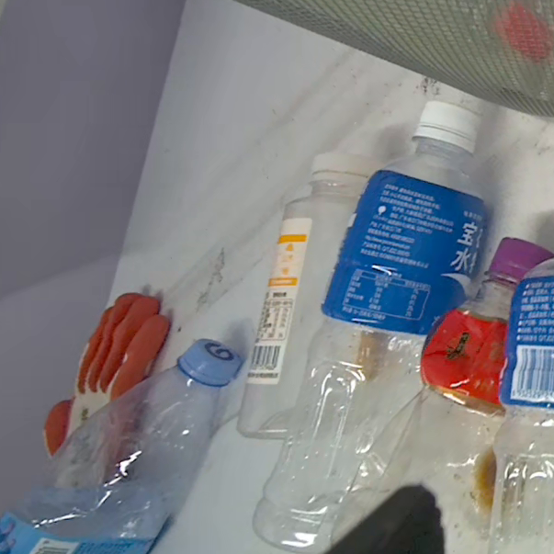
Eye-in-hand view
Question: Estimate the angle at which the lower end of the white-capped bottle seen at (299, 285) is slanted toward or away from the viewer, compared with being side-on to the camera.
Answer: Toward the viewer by 8 degrees.

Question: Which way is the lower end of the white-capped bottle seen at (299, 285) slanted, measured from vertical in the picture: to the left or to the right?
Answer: To the left.

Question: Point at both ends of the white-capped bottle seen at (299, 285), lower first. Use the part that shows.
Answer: (254, 437) and (339, 150)

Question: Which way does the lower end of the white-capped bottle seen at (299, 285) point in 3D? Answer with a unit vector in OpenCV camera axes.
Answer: (-0.22, 0.97, -0.13)

